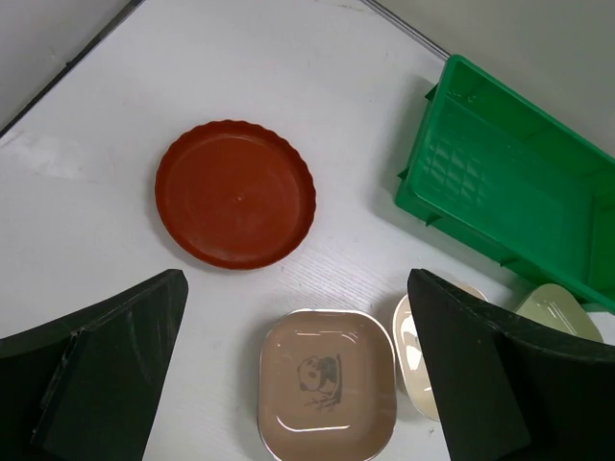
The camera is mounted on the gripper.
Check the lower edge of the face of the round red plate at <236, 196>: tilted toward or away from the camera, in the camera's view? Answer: Toward.
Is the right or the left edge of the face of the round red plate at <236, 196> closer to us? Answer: Left.
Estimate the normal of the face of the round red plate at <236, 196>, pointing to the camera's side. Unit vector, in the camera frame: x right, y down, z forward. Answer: (0.31, -0.28, -0.91)
